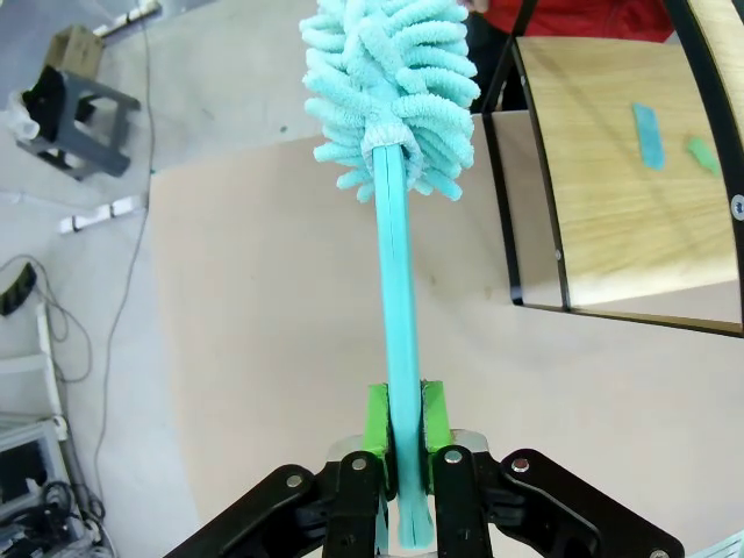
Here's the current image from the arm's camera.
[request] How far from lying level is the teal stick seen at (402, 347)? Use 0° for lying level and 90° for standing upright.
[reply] 3 deg
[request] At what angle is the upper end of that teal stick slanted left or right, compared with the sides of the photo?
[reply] left by 4 deg
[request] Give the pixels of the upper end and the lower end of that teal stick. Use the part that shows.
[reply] (386, 146) and (414, 548)
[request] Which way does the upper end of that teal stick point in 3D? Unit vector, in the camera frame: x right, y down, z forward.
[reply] (-0.07, -0.99, 0.08)
